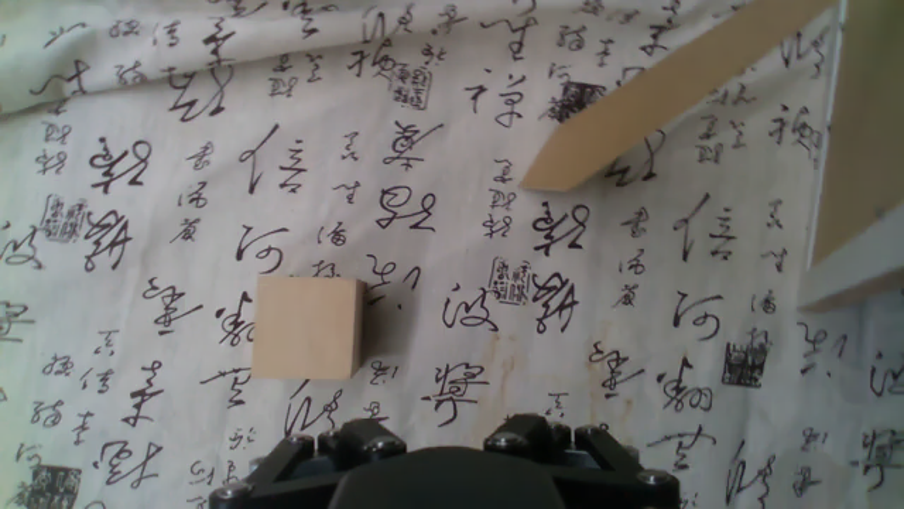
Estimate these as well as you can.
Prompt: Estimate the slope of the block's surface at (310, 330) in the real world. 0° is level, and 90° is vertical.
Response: 5°

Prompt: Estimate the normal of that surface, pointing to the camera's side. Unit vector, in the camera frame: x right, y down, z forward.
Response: [-0.02, -0.02, -1.00]

